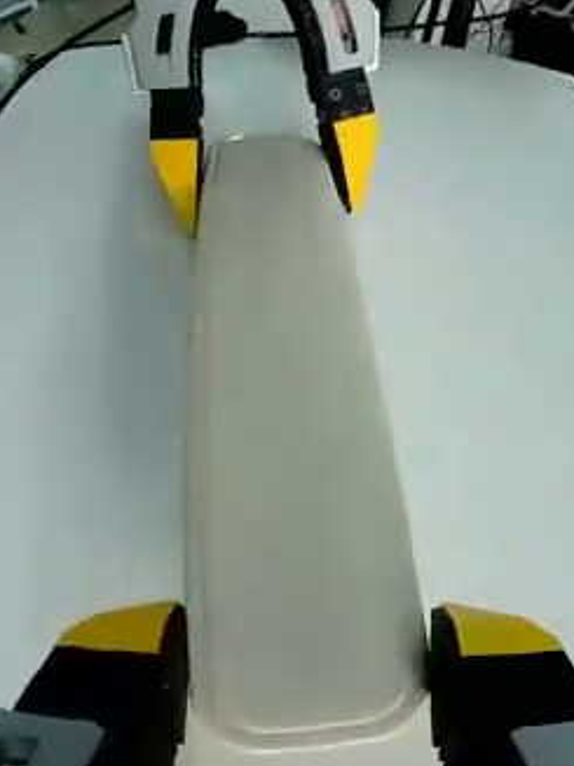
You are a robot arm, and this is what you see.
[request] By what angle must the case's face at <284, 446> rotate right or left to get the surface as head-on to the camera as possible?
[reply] turn it 1 deg left
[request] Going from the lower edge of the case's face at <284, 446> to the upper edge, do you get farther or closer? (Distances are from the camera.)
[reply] farther
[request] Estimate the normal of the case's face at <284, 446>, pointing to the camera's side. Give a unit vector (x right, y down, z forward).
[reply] x=0.02, y=-0.54, z=-0.84
